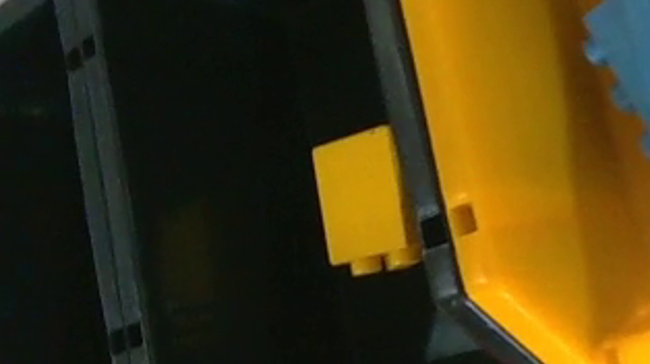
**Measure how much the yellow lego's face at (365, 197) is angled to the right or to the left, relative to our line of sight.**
42° left

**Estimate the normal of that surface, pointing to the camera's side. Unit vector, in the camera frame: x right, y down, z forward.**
(-0.70, 0.01, -0.71)

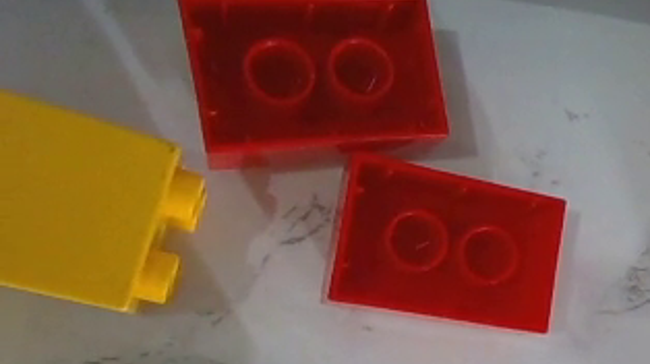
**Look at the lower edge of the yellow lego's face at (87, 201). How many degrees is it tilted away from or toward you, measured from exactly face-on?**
9° toward

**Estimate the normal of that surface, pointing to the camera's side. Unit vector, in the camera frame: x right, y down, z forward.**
(0.11, -0.18, -0.98)

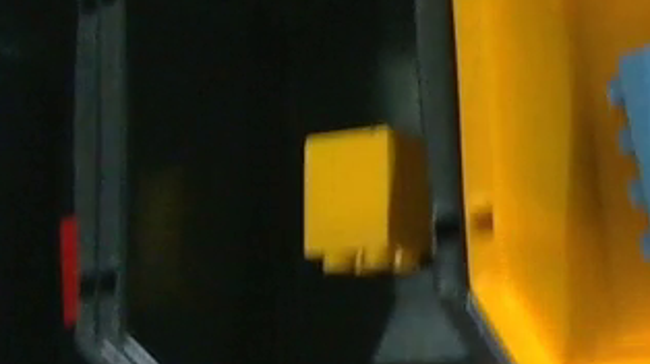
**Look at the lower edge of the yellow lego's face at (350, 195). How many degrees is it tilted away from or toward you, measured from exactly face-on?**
10° toward

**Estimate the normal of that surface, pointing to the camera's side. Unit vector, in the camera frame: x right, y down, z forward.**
(-0.59, -0.15, -0.80)

